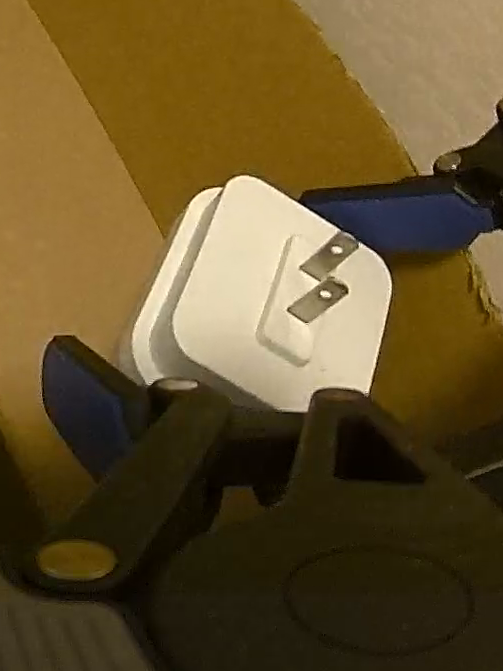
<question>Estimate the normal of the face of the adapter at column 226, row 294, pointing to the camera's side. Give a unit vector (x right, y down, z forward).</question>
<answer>(0.46, -0.37, -0.81)</answer>
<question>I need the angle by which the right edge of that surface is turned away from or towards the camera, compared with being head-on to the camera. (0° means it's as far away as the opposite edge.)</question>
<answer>Away by 28 degrees.</answer>
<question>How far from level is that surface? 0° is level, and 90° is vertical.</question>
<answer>2 degrees.</answer>
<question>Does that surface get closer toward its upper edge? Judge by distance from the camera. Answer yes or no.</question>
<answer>No.</answer>
